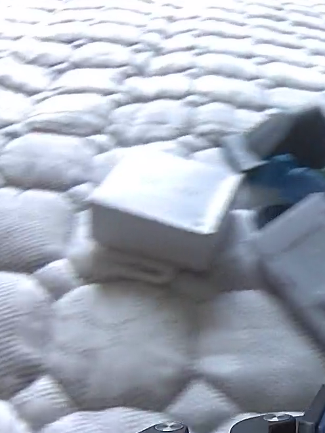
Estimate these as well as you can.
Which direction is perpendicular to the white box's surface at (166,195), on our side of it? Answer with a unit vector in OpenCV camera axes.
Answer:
x=0.10, y=-0.82, z=-0.57
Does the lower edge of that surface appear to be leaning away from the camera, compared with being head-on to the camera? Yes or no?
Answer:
no
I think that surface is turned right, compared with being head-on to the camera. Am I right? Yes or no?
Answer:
yes
